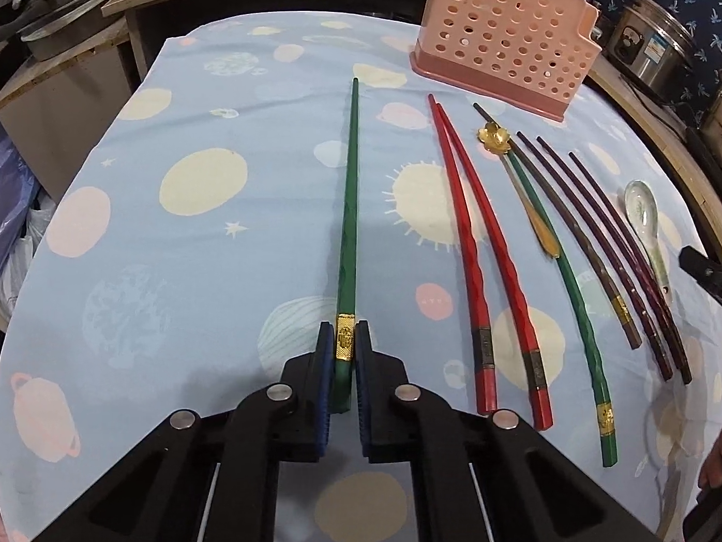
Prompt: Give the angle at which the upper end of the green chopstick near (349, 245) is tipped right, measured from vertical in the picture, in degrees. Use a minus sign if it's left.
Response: 2

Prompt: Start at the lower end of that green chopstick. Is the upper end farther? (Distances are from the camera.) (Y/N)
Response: Y

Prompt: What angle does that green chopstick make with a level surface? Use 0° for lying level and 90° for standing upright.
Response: 1°.

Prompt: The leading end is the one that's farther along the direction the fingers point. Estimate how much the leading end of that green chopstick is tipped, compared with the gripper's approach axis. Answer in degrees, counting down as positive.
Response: -41

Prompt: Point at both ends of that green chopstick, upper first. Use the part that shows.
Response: (355, 77) and (341, 413)

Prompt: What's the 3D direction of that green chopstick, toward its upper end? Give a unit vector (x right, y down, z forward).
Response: [0.02, -0.87, 0.50]

